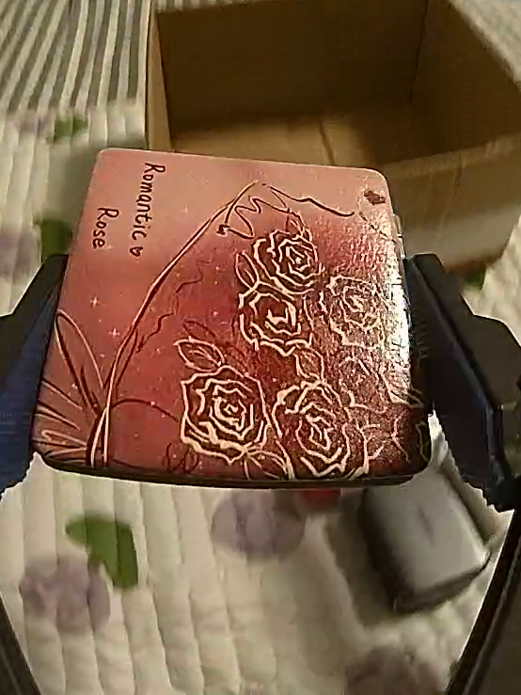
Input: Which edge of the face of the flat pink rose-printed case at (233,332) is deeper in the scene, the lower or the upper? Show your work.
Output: Normal (right, down, forward): (0.11, -0.40, -0.91)
Result: the upper edge
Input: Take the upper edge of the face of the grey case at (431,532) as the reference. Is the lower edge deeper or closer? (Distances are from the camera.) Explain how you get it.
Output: Normal (right, down, forward): (0.02, -0.65, -0.76)
Result: closer
